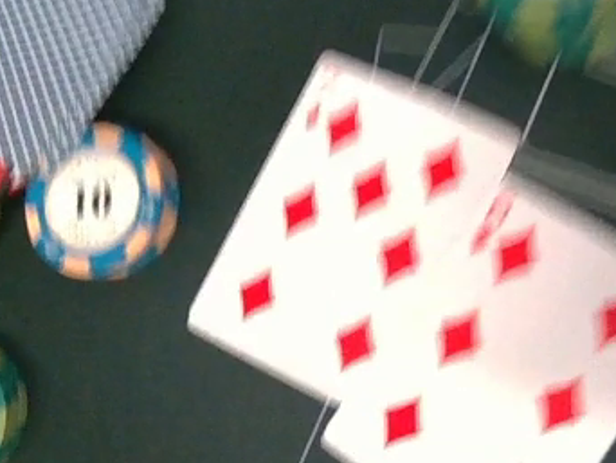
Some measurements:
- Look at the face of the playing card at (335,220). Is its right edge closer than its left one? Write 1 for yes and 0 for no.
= 1
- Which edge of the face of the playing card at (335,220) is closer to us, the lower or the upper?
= The lower edge
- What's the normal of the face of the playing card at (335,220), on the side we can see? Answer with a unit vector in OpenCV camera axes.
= [-0.22, -0.25, -0.94]
